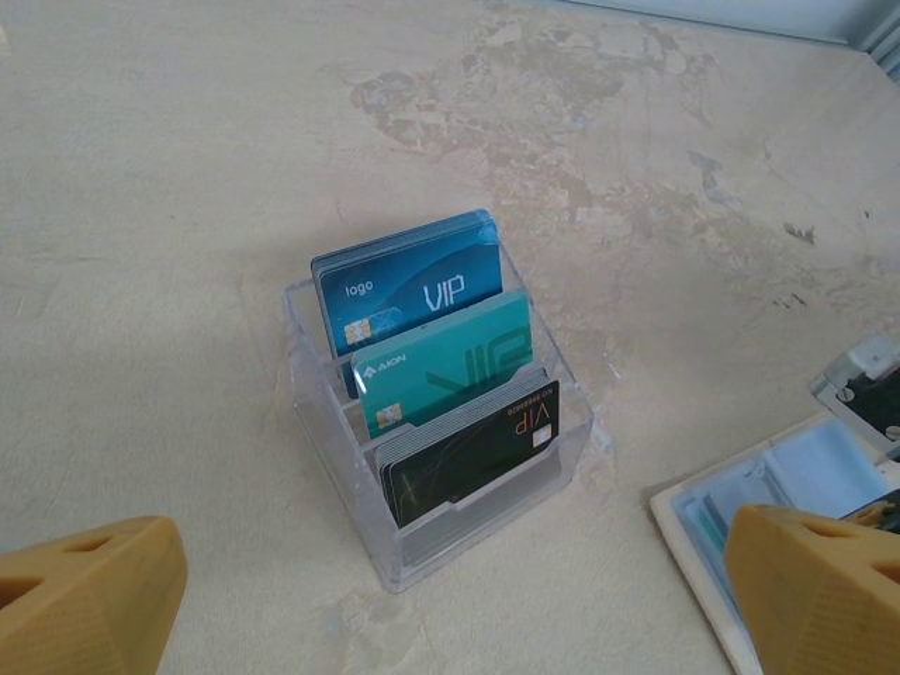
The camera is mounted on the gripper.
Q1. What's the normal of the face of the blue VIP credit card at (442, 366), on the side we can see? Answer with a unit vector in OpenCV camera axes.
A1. (0.56, 0.21, -0.80)

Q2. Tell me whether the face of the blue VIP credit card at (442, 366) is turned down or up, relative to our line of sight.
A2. Down

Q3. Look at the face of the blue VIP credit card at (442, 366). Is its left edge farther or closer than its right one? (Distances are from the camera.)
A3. Closer

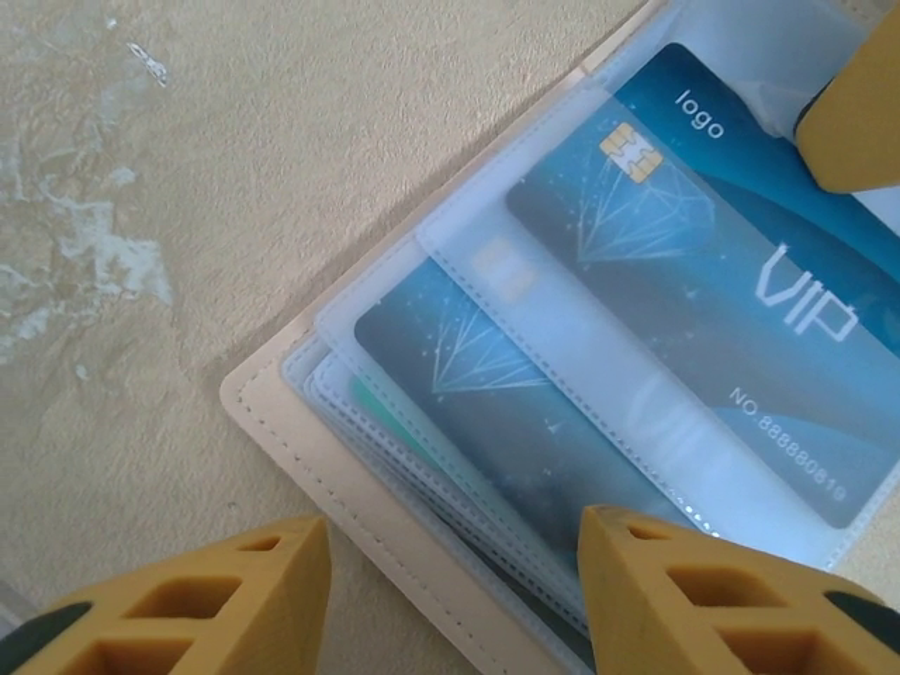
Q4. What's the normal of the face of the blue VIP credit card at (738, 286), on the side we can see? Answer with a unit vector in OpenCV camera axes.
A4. (0.07, -0.14, -0.99)

